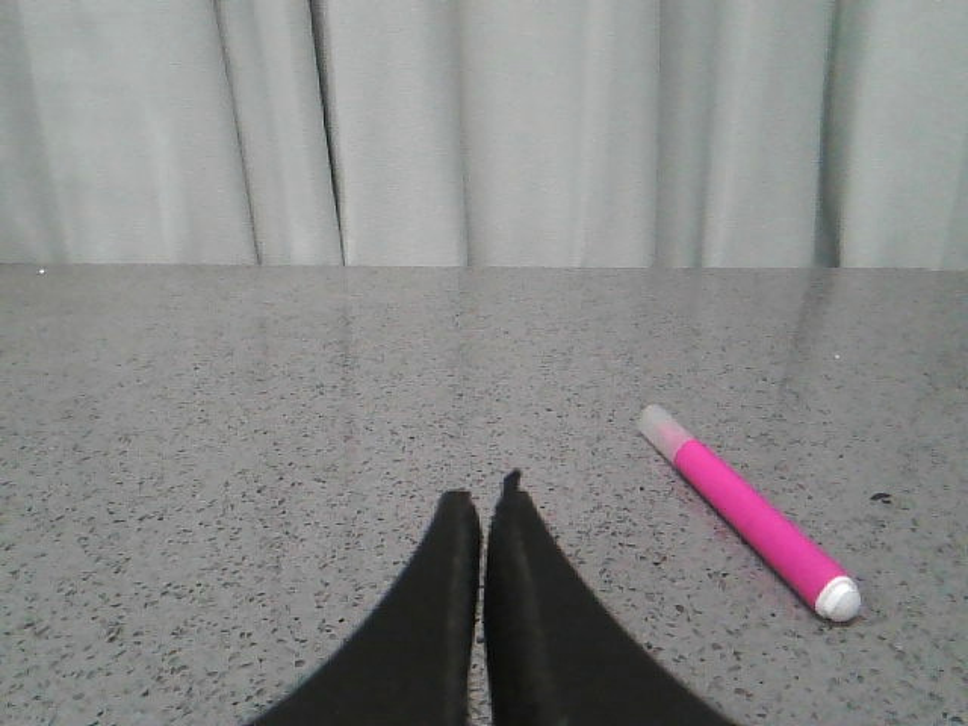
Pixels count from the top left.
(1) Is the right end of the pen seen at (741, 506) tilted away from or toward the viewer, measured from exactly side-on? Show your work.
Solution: Ends: right (855, 616); left (643, 411)
Axis, left to right (right, down, forward): [0.25, 0.37, -0.89]
Result: Toward the viewer
